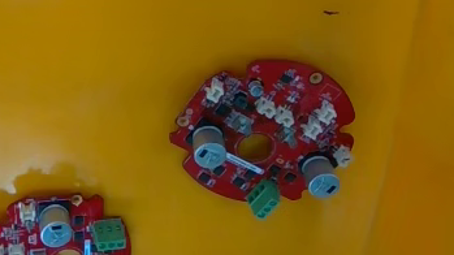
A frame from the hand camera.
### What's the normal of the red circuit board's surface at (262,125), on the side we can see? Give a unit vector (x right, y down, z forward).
[0.13, 0.61, -0.79]

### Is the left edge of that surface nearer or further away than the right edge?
nearer

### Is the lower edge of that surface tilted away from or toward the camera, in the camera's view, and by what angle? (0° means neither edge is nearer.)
38° away from the camera

